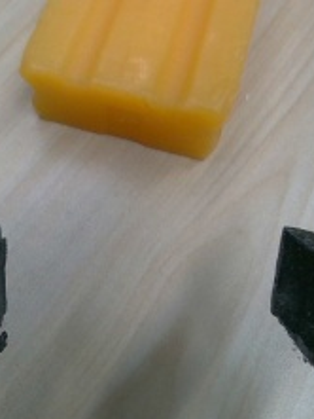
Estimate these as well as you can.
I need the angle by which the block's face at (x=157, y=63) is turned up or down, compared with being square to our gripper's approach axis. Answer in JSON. {"direction": "up", "degrees": 35}
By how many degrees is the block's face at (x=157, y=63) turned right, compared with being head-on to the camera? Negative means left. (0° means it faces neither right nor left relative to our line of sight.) 5
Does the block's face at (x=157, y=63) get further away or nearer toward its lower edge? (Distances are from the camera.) nearer
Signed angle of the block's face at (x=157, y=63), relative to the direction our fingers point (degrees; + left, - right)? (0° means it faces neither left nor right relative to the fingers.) 3
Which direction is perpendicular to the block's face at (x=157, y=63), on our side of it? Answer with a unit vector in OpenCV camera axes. (0.08, -0.34, -0.94)
